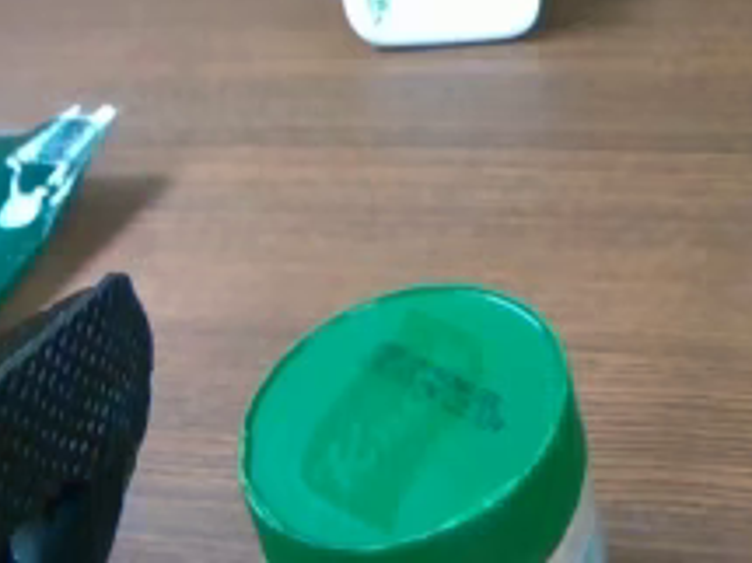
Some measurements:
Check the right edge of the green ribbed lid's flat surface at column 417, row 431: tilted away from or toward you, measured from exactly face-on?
Toward.
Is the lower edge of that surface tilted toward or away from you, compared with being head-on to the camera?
Toward.
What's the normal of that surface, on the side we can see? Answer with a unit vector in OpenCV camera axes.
(-0.24, -0.73, -0.64)
